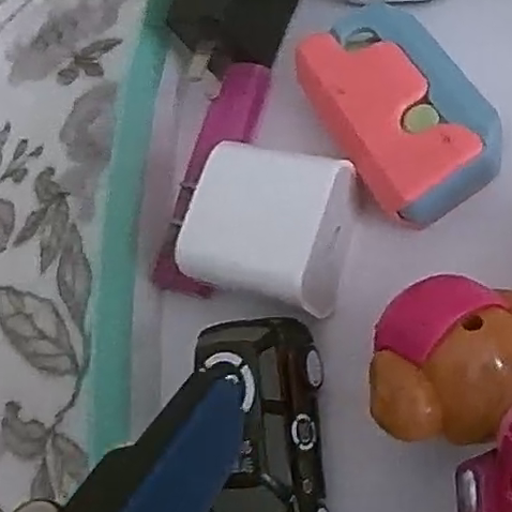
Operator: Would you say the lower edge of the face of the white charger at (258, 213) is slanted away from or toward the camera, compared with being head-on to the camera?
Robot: toward
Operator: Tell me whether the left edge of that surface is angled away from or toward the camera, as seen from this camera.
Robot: away
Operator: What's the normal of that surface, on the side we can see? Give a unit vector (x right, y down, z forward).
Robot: [-0.43, -0.29, -0.85]
